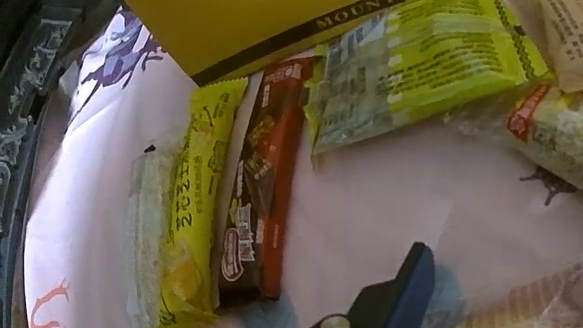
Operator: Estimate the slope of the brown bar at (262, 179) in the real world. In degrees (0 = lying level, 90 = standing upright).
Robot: 0 deg
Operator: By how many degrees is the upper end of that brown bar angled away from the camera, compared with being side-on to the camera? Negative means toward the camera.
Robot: 26
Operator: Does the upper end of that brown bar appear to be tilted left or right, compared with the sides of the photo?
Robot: Right
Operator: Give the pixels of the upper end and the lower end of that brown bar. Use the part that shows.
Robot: (293, 49) and (249, 313)
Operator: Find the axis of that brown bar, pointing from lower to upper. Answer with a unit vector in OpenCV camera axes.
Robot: [0.15, -0.88, 0.44]
